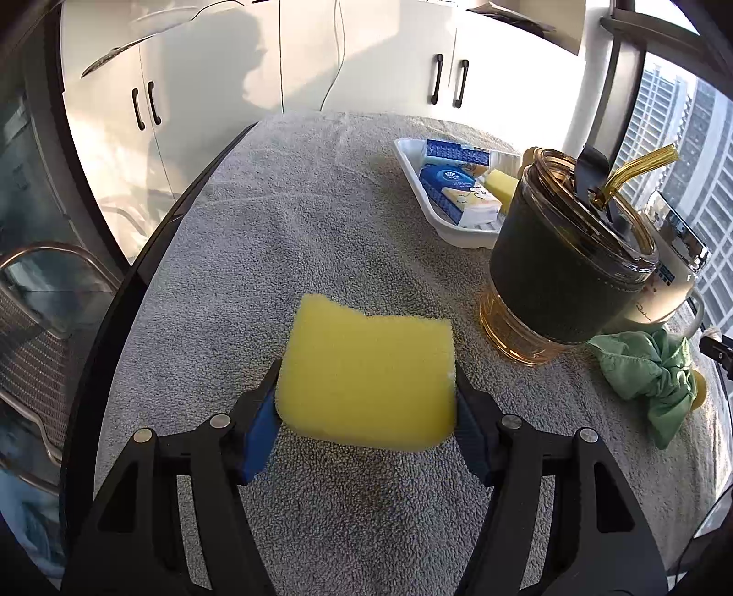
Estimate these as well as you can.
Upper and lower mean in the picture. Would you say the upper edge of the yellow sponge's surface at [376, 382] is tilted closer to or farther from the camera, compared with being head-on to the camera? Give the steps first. Normal (right, down, forward): [0.09, -0.58, -0.81]
Result: farther from the camera
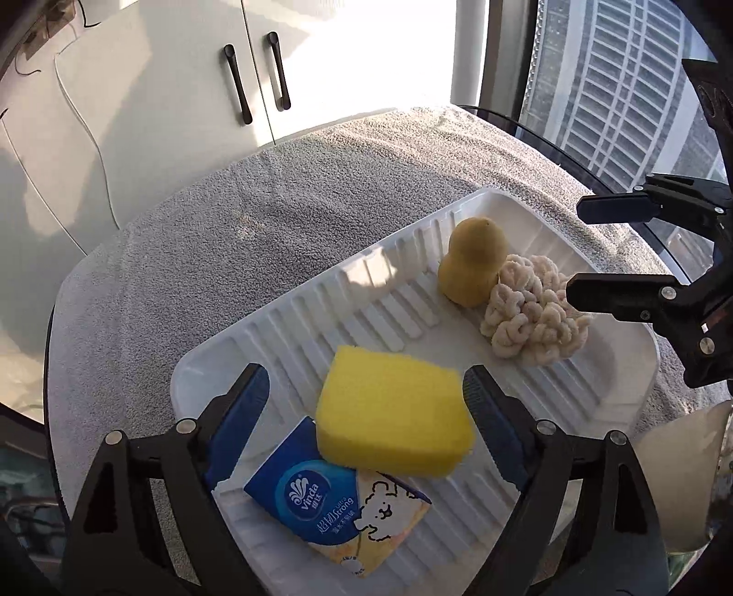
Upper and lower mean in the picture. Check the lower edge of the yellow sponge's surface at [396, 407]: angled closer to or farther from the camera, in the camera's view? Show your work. Normal (right, down, forward): [0.11, -0.81, -0.58]
Result: closer to the camera
